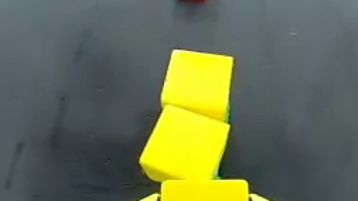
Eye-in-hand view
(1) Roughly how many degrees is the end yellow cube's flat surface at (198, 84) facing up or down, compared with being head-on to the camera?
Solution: Up by 29 degrees.
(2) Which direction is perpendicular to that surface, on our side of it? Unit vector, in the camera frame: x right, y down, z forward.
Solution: (-0.05, -0.44, -0.90)
